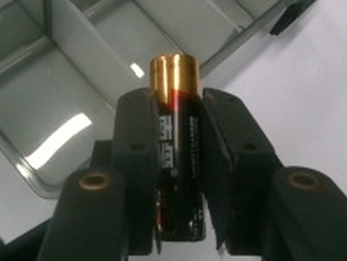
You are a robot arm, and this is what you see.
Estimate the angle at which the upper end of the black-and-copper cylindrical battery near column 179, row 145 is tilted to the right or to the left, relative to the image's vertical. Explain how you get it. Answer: Ends: upper column 175, row 55; lower column 182, row 240
Result: to the left by 2 deg
